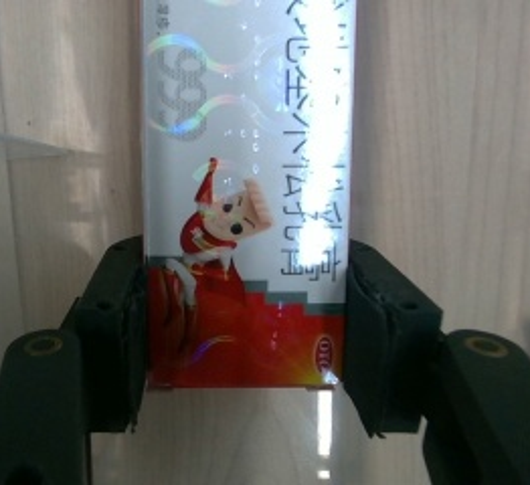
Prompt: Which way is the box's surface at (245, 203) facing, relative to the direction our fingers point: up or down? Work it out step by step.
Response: Normal (right, down, forward): [0.11, 0.15, -0.98]
Fingers: [-0.15, -0.30, 0.94]
Result: Up

